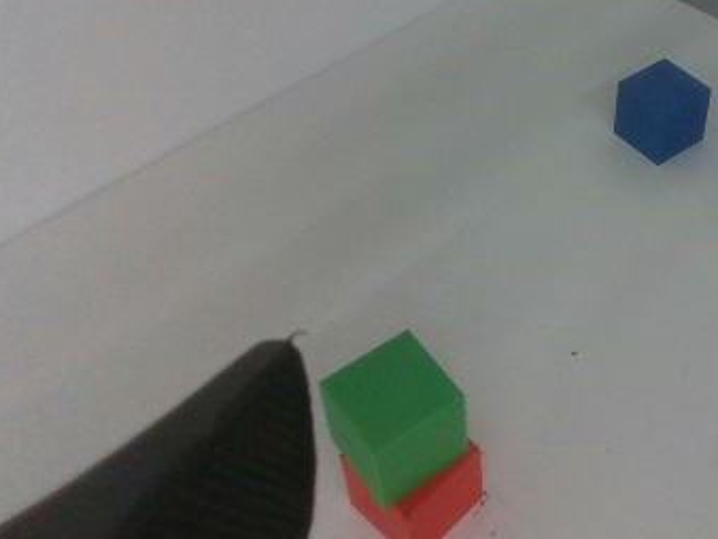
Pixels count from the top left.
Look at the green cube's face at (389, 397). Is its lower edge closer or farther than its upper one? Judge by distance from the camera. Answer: Closer.
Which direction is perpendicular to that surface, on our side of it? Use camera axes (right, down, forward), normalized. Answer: x=-0.11, y=-0.64, z=-0.76
